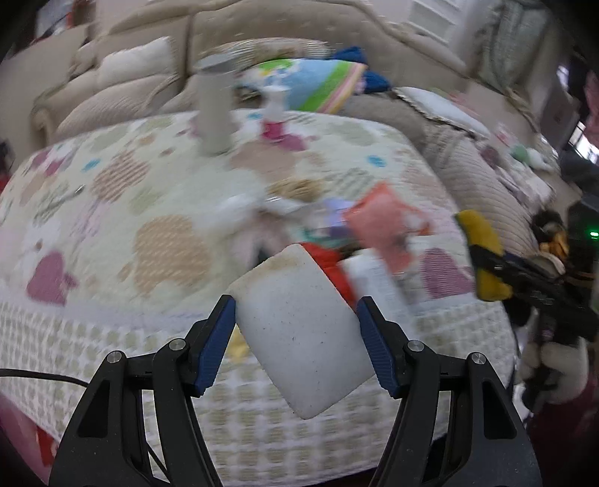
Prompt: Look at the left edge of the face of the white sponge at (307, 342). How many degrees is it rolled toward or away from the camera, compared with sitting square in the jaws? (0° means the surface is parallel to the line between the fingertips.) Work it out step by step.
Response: Normal (right, down, forward): x=-0.08, y=-0.45, z=-0.89
Line between the fingertips: x=1.00, y=0.01, z=0.03
Result: 6° away from the camera.

